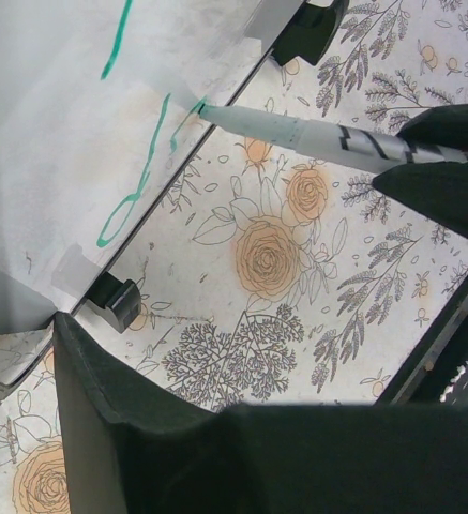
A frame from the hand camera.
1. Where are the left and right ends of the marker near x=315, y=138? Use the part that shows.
x=199, y=112 and x=463, y=169
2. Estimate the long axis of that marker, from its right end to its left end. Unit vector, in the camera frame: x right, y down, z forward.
x=-0.90, y=-0.38, z=0.20
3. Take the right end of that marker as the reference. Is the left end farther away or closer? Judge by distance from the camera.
Farther away.
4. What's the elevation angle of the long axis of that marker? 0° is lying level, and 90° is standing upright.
48 degrees.
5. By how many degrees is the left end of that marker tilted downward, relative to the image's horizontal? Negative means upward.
-12
